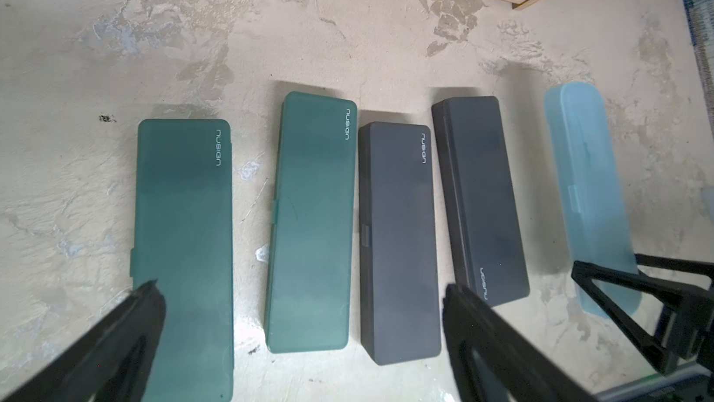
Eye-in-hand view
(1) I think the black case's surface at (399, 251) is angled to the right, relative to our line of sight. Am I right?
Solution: yep
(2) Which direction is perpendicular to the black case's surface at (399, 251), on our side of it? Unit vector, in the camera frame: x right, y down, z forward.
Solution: [0.43, 0.05, -0.90]
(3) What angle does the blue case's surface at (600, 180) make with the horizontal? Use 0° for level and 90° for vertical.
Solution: 4 degrees
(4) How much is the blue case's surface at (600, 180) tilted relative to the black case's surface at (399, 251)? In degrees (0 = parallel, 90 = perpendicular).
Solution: 4 degrees
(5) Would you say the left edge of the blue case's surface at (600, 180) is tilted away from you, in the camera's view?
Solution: nope
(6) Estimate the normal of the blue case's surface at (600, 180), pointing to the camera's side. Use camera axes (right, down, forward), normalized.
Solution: [0.37, 0.02, -0.93]
